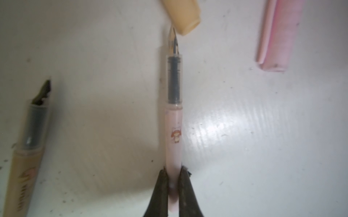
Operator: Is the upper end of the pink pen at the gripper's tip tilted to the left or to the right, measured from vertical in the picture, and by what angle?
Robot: 0°
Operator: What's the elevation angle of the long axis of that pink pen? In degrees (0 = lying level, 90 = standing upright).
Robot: 2°
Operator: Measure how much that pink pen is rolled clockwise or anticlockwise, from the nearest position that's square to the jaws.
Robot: 0°
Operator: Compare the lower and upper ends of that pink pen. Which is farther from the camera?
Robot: lower
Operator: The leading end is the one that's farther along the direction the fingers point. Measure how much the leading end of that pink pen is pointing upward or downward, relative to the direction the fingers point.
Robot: up by 75°
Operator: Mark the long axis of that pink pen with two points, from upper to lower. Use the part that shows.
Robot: (174,25) and (173,210)
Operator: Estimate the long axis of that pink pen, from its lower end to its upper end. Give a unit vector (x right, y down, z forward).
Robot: [0.01, -0.98, -0.21]
